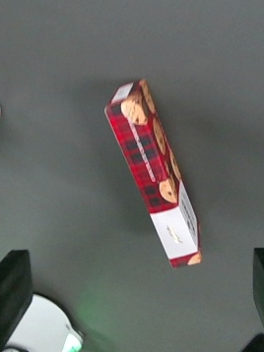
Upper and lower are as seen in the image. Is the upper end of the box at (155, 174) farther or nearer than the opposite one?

Nearer

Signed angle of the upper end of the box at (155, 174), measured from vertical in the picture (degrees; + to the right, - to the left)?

-22

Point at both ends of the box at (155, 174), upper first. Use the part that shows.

(120, 86) and (192, 265)

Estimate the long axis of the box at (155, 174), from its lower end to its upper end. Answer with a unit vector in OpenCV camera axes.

[-0.37, -0.85, -0.38]

